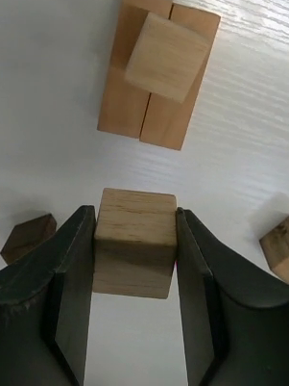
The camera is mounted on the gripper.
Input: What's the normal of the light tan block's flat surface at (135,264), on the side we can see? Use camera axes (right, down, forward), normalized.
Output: x=-0.02, y=0.60, z=-0.80
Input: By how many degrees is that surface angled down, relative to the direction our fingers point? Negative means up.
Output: -17
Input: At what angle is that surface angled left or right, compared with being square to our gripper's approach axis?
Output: 2 degrees left
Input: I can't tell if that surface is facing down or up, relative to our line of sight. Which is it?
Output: down
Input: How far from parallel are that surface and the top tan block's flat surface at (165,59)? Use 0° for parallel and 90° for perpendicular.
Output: 5 degrees
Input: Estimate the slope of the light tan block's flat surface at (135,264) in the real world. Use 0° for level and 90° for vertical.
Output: 6 degrees
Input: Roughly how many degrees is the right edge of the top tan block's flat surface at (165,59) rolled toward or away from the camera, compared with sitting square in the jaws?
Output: 1 degree toward
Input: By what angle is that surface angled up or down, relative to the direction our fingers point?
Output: 22 degrees up
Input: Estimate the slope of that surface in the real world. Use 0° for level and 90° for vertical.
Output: 1 degree
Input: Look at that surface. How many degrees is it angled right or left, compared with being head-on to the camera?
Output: 3 degrees right
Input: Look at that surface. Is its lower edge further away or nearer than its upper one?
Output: further away
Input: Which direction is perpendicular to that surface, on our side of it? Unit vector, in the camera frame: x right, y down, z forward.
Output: x=0.00, y=0.53, z=-0.85
